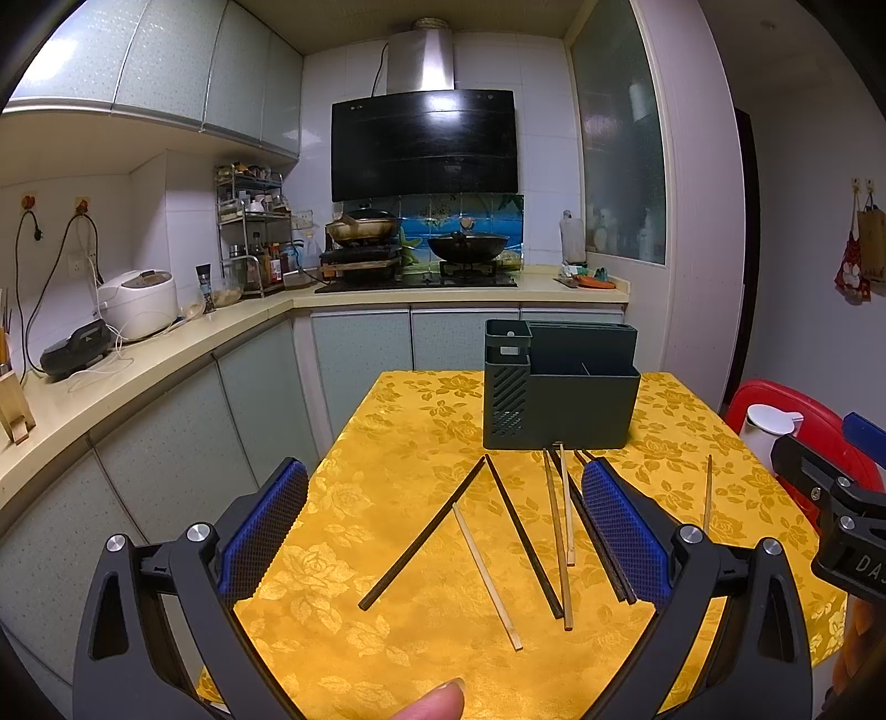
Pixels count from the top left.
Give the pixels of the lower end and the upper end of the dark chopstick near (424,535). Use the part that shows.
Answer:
(360,608) and (485,457)
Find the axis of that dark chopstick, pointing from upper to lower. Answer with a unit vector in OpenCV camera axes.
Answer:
(-0.49, 0.31, -0.82)
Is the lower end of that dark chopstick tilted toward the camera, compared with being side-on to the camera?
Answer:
Yep
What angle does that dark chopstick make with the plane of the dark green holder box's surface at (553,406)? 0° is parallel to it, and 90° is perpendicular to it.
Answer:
69°
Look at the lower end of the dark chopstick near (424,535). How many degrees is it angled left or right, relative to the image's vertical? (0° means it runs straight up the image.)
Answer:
40° left
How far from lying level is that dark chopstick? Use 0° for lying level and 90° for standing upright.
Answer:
1°
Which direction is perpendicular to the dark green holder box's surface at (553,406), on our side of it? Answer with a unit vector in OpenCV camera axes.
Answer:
(-0.15, 0.37, -0.92)
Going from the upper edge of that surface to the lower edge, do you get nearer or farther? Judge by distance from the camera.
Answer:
Farther
